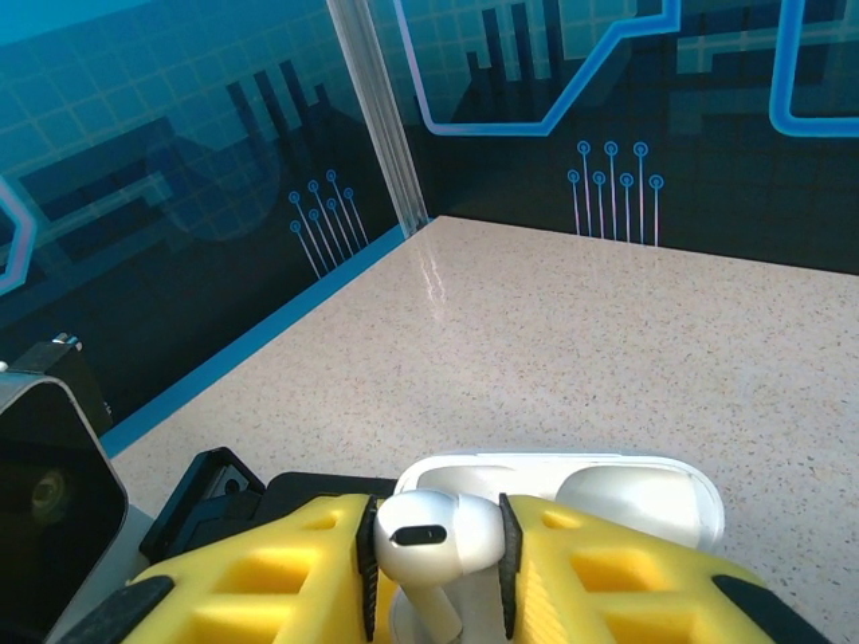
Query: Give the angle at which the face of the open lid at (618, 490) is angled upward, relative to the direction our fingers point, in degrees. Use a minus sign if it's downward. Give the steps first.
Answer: Normal (right, down, forward): x=-0.21, y=-0.05, z=-0.98
Fingers: x=0.01, y=-0.43, z=0.90
Result: 29
